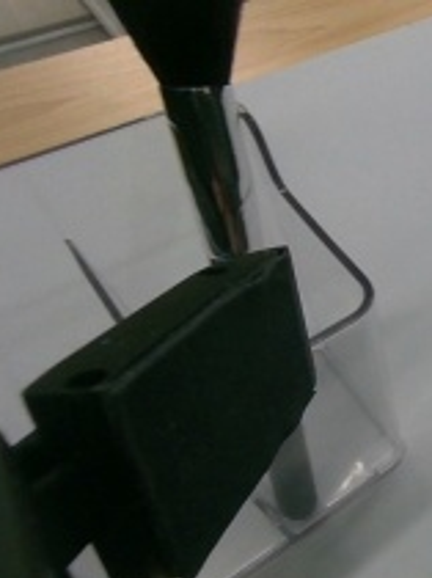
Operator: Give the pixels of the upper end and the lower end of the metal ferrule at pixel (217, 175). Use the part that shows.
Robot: (197, 85) and (236, 258)
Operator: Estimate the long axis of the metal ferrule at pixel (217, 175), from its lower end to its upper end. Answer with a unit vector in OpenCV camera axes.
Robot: [-0.19, -0.87, -0.45]
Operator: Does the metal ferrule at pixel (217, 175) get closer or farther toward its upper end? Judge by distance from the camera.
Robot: closer
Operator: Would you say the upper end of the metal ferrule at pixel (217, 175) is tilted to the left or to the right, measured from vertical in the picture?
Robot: left
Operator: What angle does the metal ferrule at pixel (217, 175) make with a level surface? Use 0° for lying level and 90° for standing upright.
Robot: 66°
